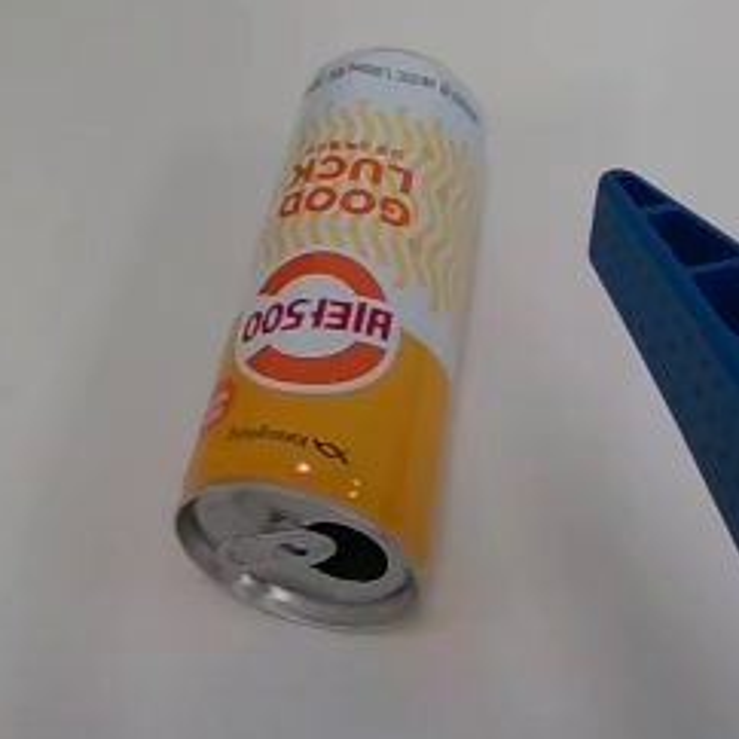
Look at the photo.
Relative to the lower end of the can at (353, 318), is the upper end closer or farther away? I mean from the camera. Farther away.
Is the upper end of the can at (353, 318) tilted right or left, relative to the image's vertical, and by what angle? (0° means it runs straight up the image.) Right by 11°.
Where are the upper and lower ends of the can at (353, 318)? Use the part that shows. (404, 50) and (296, 620)
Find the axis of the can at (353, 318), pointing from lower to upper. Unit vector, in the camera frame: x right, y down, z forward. [0.18, -0.84, 0.51]
